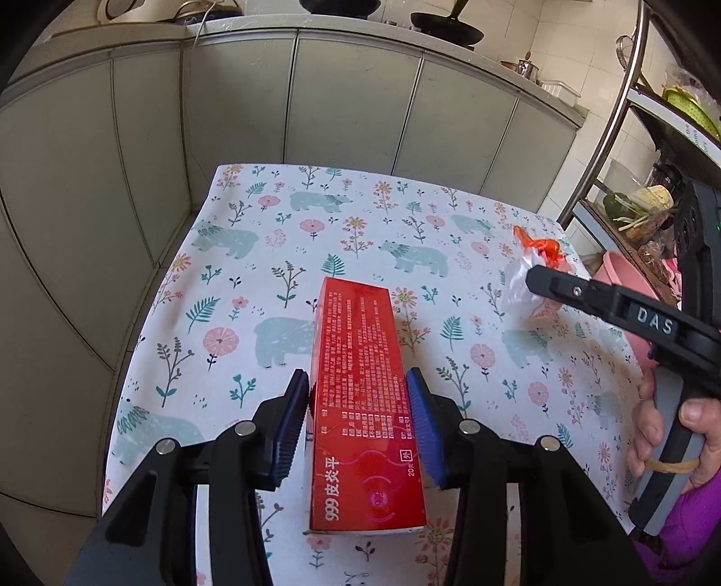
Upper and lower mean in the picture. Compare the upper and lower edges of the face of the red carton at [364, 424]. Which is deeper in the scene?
the upper edge
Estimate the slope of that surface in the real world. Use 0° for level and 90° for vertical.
11 degrees
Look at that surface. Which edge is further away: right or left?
the right edge
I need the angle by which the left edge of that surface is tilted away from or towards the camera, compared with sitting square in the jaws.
13 degrees towards the camera
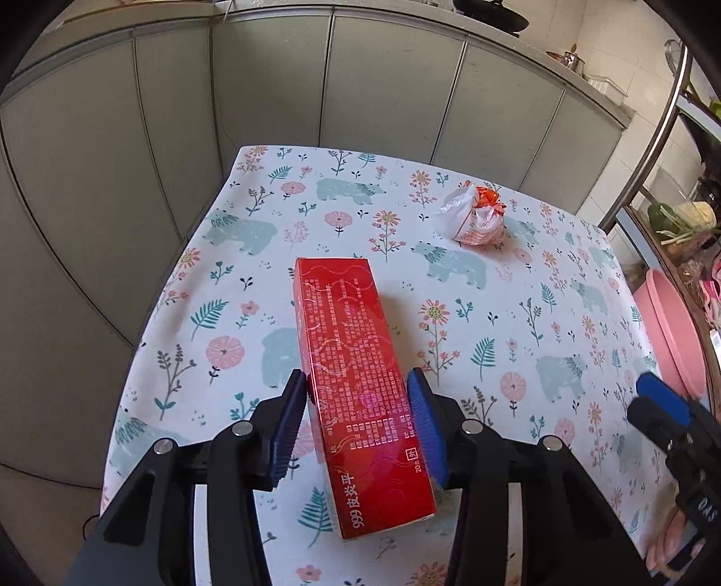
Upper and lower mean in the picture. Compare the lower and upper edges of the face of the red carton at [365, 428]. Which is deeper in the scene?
the upper edge
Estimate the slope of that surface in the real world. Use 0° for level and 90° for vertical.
4 degrees
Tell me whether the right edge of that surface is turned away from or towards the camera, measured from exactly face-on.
away from the camera
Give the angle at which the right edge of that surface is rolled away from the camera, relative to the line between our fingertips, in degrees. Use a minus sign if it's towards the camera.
10
